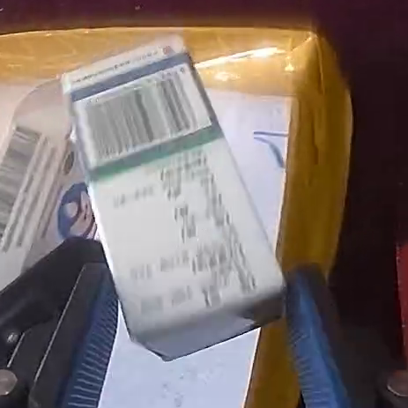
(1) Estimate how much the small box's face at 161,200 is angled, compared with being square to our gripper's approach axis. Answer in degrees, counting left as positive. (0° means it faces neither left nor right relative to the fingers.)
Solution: 13
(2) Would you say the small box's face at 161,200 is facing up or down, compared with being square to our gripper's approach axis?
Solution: up
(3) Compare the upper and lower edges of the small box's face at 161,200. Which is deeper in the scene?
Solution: upper
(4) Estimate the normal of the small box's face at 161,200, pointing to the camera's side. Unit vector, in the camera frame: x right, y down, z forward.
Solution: x=-0.15, y=-0.39, z=-0.91
